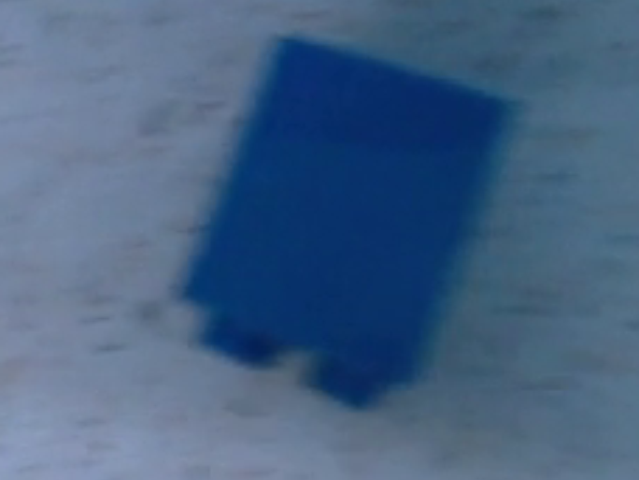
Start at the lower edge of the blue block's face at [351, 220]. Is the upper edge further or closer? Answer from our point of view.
further
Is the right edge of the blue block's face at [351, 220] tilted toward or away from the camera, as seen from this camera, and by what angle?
3° toward
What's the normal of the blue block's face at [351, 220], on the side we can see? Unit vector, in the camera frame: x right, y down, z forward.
[-0.08, -0.15, -0.98]
